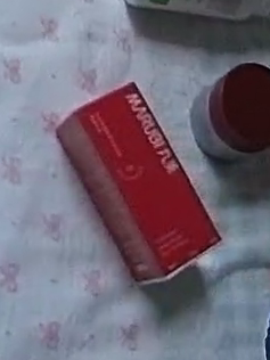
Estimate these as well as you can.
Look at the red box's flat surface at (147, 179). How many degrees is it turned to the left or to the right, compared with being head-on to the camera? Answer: To the right by 22 degrees.
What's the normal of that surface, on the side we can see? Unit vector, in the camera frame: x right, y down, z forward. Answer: [0.35, -0.21, -0.91]
